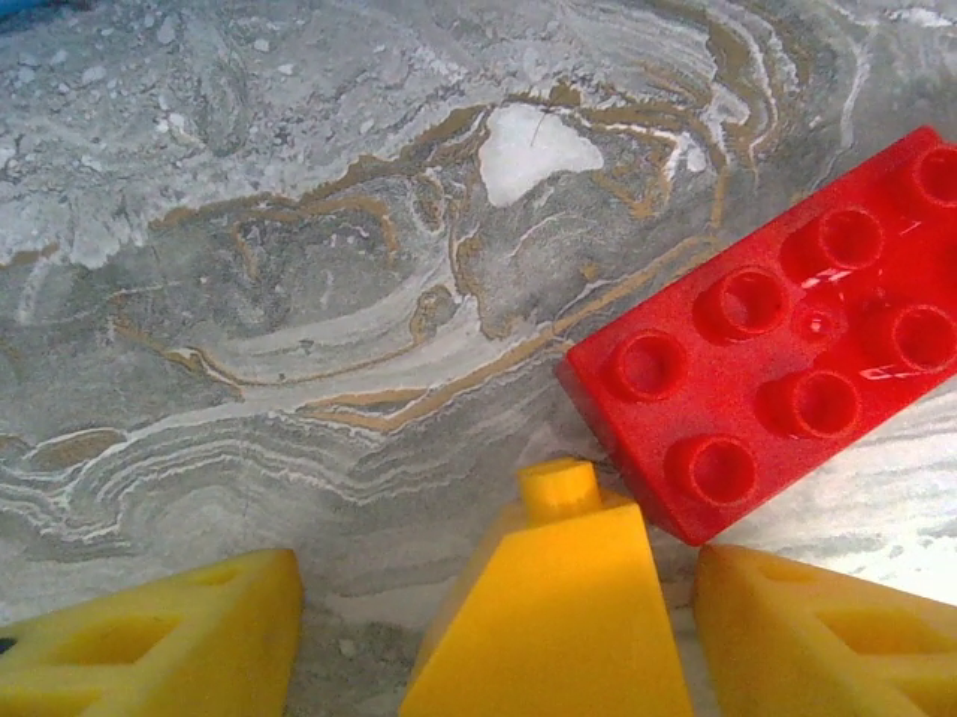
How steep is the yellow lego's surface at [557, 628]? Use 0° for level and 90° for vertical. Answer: 2°.
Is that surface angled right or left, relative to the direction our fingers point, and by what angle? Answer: Left by 2°.
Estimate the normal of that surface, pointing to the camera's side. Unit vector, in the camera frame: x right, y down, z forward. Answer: [-0.06, -0.14, -0.99]
